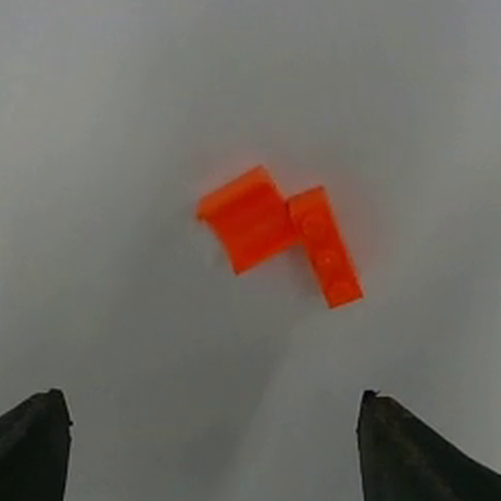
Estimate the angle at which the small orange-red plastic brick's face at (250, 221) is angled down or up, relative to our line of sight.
down by 10 degrees
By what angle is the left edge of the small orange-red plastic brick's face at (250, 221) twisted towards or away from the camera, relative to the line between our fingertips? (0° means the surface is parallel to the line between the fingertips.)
away from the camera by 5 degrees
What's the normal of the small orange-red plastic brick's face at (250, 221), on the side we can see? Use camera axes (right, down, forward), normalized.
(-0.08, 0.22, -0.97)
